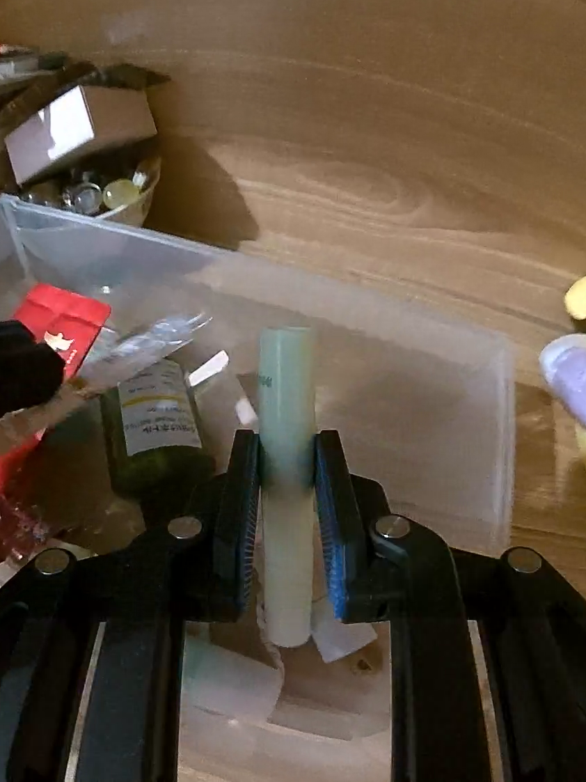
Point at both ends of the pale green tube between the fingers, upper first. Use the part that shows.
(287, 327) and (284, 646)
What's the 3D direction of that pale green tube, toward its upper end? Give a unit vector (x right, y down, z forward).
[0.01, -1.00, -0.06]
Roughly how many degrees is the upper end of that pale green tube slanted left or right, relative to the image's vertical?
0 degrees
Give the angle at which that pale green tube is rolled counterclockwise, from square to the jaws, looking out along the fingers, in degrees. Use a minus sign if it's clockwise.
0
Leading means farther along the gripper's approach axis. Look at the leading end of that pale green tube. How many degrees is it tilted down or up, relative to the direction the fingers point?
71 degrees up
